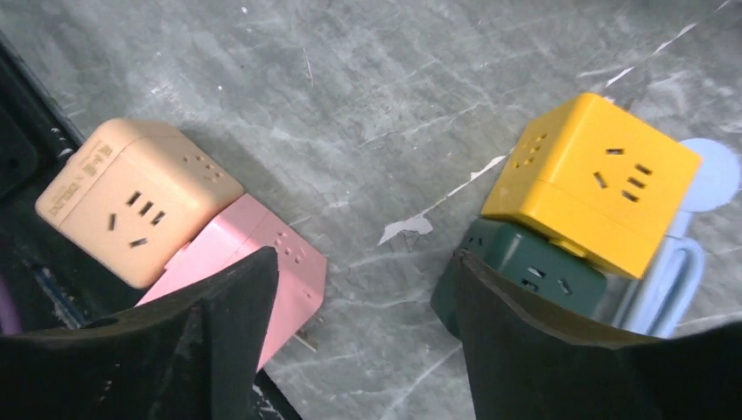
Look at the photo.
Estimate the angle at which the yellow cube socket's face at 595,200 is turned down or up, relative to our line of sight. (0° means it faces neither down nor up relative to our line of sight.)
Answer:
3° up
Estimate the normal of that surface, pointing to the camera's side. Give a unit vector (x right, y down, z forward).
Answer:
[0.02, -0.02, -1.00]
